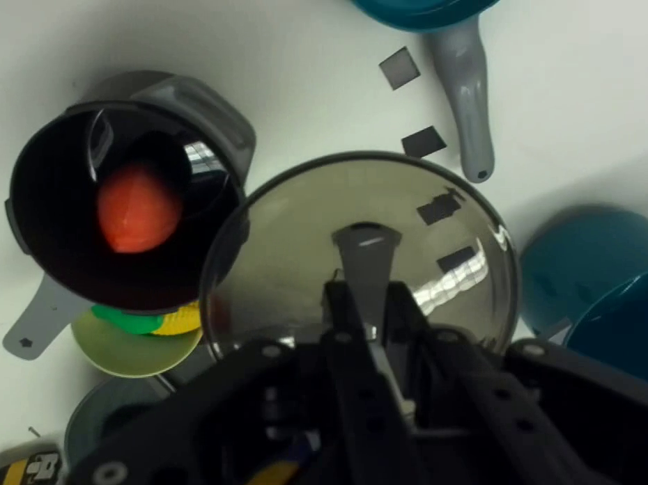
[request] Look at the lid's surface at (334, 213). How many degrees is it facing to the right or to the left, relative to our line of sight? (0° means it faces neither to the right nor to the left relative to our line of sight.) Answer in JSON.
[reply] {"direction": "right", "degrees": 5}
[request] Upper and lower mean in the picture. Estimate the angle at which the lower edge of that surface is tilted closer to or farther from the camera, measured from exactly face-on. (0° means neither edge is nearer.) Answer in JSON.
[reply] {"direction": "farther", "degrees": 5}
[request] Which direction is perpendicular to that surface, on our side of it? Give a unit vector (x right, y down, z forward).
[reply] [0.07, 0.15, -0.99]
